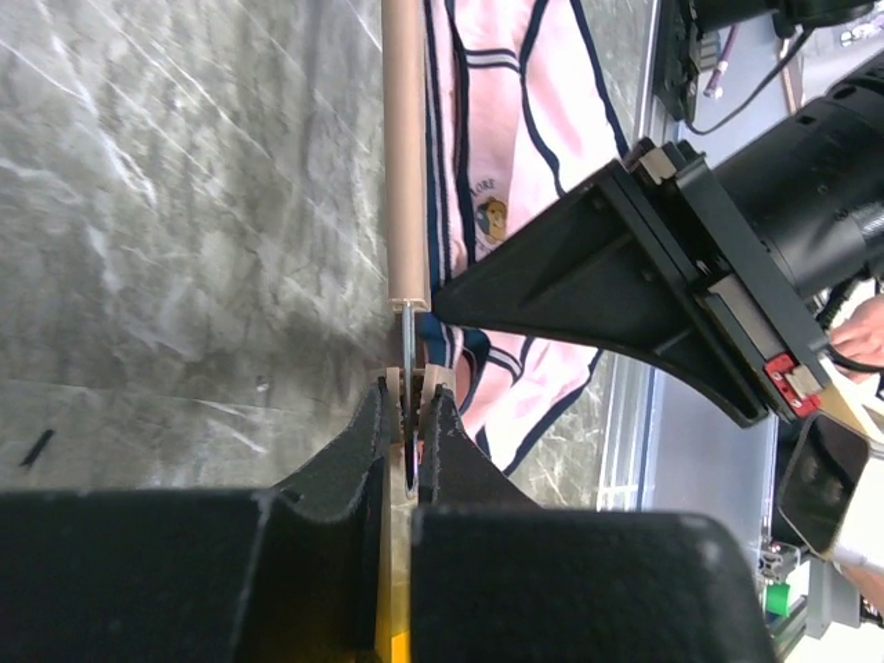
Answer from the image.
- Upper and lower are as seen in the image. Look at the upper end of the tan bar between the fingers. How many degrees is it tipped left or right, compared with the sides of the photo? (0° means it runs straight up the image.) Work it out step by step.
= Ends: upper 402,0; lower 409,310
Result: Left by 1 deg
